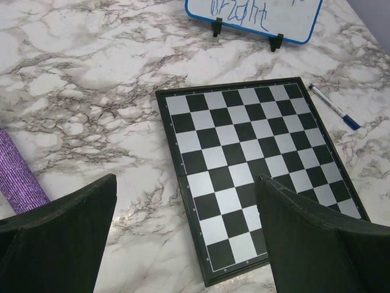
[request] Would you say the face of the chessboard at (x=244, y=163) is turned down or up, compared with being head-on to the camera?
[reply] up
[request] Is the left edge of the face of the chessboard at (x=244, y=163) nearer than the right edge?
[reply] yes
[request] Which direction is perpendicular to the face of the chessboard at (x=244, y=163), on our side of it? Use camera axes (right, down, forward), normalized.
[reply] (0.22, -0.38, -0.90)
